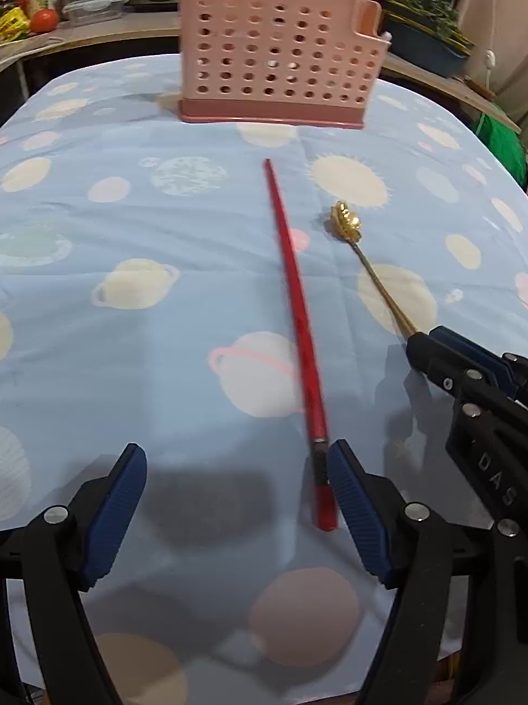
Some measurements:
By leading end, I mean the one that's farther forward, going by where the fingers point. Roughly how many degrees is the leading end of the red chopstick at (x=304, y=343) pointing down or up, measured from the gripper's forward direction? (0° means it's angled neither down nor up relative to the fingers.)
50° up
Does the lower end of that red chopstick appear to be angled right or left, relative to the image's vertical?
right
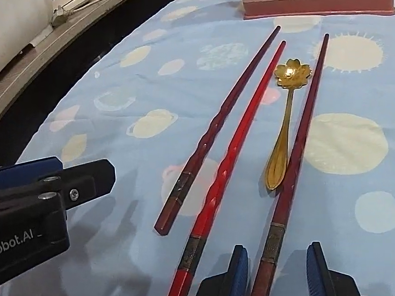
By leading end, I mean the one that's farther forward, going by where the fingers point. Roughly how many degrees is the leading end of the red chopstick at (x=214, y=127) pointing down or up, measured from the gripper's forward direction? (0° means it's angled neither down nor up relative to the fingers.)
43° up
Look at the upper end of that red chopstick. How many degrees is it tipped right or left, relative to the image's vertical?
30° right
